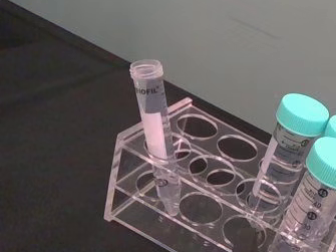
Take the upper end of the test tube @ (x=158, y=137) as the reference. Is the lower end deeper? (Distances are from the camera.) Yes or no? yes
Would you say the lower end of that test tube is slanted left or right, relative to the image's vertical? right
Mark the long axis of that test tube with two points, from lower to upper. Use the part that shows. (x=173, y=215) and (x=144, y=60)
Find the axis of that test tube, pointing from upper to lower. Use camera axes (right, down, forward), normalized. [0.15, 0.85, 0.50]
